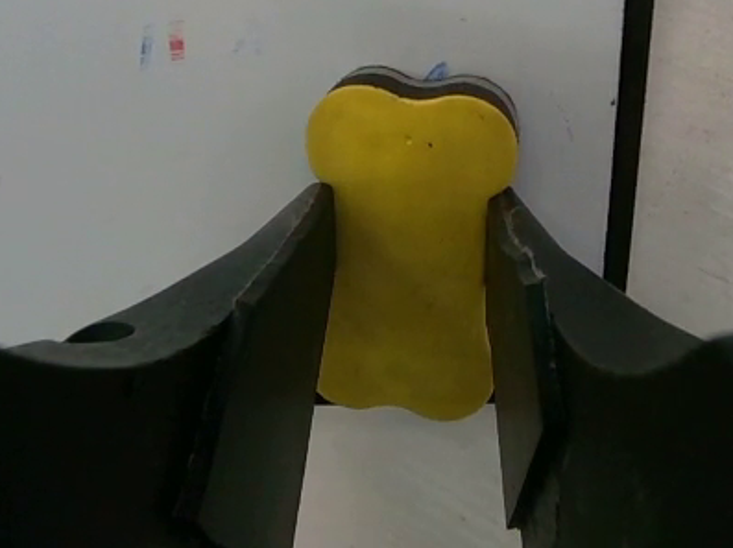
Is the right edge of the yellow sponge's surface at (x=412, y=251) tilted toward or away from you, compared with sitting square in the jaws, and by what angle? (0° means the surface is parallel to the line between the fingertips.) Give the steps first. Normal (right, down, forward): (-0.19, 0.46, -0.87)
Line between the fingertips: (0.99, 0.02, -0.10)
Result: 5° toward.
